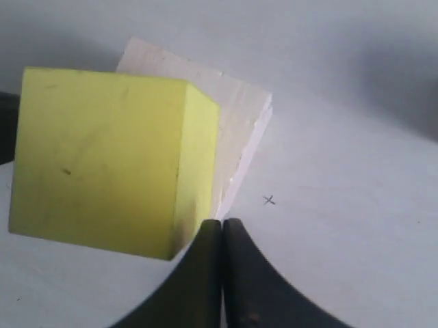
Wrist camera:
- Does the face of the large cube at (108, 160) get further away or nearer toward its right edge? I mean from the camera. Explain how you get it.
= Normal (right, down, forward): x=-0.13, y=0.00, z=-0.99
Result: nearer
